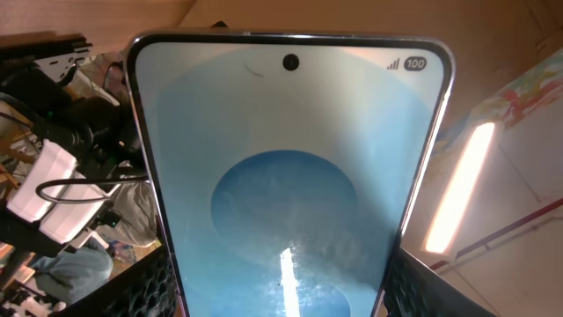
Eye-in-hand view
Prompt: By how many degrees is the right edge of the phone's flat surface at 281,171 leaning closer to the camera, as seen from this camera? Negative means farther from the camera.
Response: 0

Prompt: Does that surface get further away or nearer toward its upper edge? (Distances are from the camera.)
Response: Nearer

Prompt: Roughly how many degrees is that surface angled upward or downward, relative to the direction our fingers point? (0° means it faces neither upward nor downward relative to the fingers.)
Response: Down by 1°

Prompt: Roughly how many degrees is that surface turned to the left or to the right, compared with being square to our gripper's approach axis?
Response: 0°

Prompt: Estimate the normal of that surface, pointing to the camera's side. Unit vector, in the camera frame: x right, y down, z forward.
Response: (-0.01, 0.46, -0.89)

